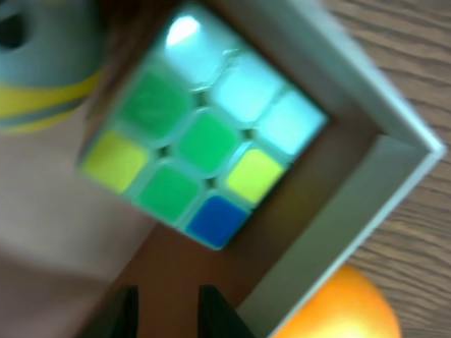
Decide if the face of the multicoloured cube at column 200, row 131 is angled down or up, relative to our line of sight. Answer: down
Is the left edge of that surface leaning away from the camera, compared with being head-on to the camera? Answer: nope
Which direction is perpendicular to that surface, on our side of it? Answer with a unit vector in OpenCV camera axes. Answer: [0.32, 0.37, -0.87]
